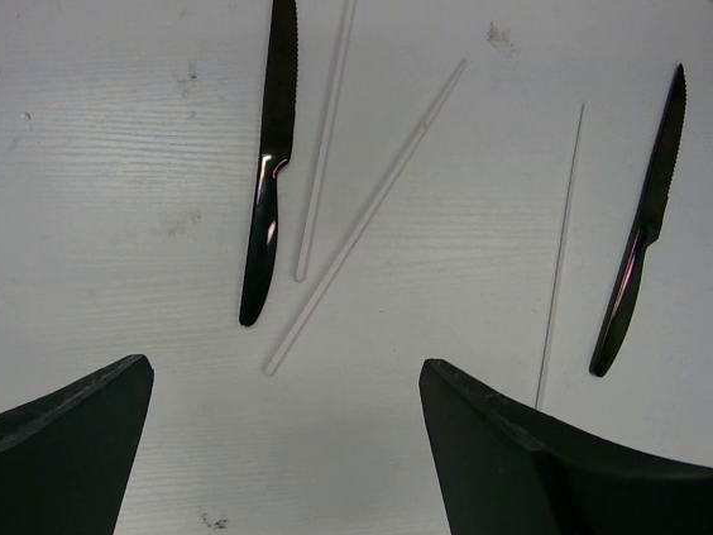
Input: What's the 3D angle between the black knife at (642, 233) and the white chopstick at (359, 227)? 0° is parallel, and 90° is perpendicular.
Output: 18 degrees
